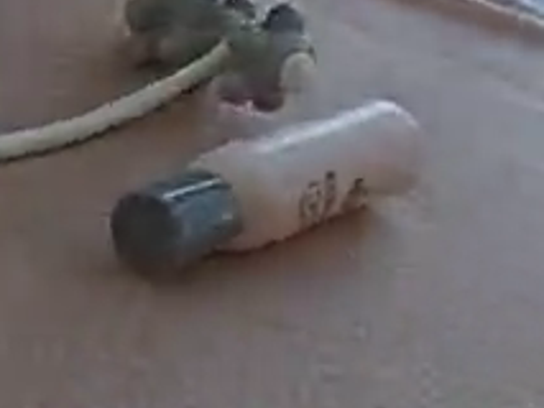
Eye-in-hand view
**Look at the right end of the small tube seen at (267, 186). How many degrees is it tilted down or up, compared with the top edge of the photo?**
Up by 20 degrees.

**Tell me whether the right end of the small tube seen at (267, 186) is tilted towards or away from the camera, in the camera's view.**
Away.

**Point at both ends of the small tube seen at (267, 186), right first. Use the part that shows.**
(423, 132) and (114, 245)

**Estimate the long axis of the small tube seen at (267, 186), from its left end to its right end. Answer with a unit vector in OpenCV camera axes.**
x=0.65, y=-0.26, z=0.72

